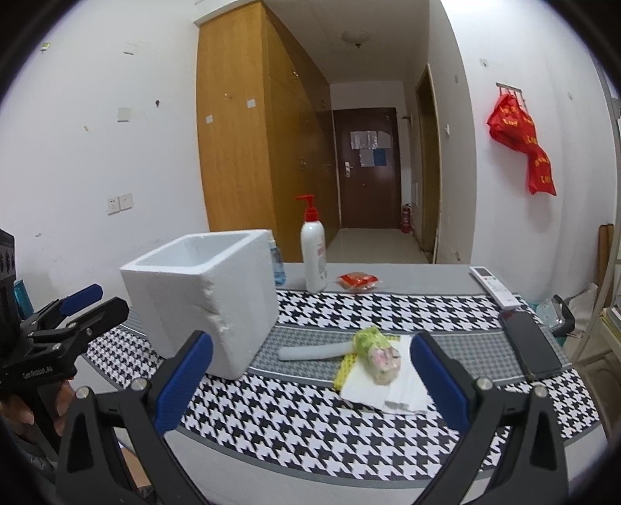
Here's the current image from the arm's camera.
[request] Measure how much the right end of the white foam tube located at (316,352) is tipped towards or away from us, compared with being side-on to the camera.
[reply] 8° towards us
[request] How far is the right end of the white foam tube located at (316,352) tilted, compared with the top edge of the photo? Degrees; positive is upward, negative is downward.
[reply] 5
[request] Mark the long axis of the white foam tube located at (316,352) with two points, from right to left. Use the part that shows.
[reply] (353,348) and (278,354)
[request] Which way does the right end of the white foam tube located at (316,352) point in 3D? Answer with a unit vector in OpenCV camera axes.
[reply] (0.98, -0.14, -0.11)
